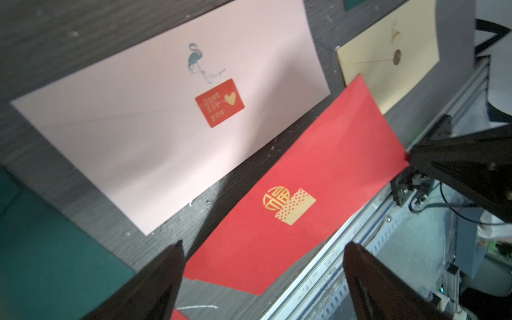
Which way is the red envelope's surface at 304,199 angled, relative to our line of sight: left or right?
Right
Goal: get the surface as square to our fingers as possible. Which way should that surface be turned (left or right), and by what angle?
Turn it left by 14 degrees
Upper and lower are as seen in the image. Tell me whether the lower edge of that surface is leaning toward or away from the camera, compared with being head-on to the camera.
Away from the camera
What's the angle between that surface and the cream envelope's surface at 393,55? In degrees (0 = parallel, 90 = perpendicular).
18 degrees
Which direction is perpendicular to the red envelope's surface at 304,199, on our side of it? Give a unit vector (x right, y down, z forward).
[0.23, 0.46, -0.86]
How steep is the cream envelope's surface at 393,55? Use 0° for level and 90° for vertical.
0 degrees
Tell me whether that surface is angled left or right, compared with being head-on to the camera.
Right
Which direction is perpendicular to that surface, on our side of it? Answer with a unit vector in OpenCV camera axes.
[0.44, 0.22, -0.87]
